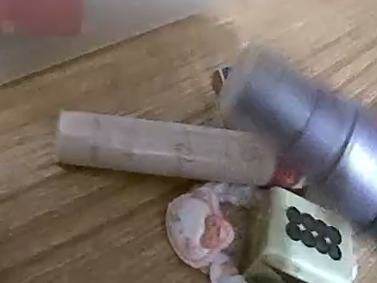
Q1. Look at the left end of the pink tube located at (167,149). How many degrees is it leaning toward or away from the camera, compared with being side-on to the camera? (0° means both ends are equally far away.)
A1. Toward by 18 deg.

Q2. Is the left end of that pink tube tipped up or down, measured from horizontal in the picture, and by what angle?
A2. Up by 7 deg.

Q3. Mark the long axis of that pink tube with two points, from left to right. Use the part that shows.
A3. (56,135) and (277,163)

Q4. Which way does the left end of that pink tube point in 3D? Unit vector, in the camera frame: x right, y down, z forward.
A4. [-0.94, -0.12, -0.33]

